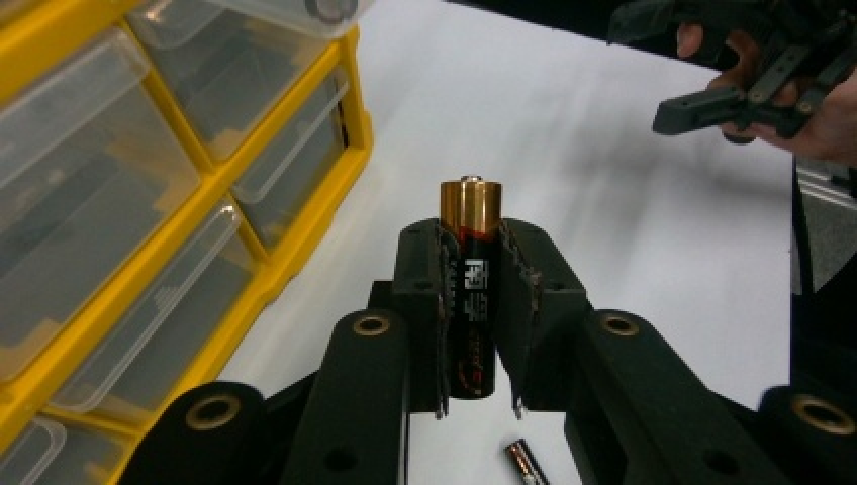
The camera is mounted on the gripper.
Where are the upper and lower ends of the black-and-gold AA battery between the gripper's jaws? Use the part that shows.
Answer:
(476,176) and (471,399)
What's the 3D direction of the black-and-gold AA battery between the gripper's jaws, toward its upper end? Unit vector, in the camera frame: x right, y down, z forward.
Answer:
[0.01, -0.99, -0.13]
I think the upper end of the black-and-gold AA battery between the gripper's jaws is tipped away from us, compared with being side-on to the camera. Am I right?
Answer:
Nope.
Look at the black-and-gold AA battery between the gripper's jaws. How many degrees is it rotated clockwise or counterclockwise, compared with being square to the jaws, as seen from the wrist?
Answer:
0°.
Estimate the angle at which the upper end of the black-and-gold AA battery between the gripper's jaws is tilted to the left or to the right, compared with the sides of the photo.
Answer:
Right by 1°.
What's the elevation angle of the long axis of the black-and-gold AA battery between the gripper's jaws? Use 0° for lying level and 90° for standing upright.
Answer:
38°.
